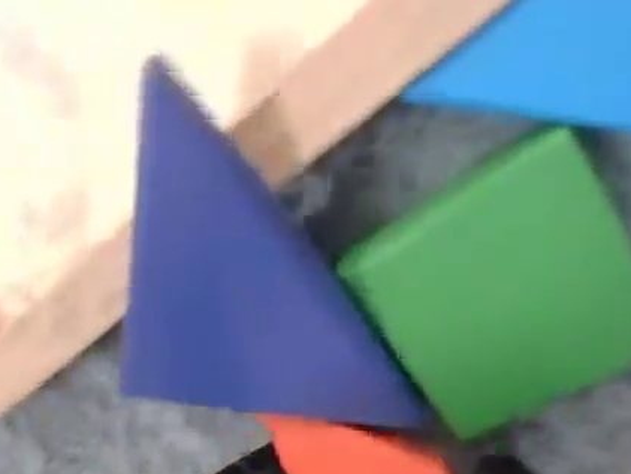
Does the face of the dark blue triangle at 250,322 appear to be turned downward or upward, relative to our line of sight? down
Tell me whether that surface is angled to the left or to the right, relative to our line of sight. right
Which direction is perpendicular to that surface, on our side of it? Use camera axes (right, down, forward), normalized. [0.63, 0.18, -0.76]
